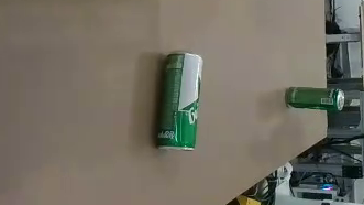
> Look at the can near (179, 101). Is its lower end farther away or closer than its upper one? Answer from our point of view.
closer
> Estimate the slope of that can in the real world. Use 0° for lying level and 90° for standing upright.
1 deg
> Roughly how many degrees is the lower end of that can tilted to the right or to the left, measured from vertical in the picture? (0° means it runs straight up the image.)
left by 5 deg
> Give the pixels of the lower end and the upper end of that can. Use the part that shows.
(176, 149) and (184, 52)
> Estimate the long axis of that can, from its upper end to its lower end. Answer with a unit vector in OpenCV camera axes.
[-0.07, 0.99, -0.14]
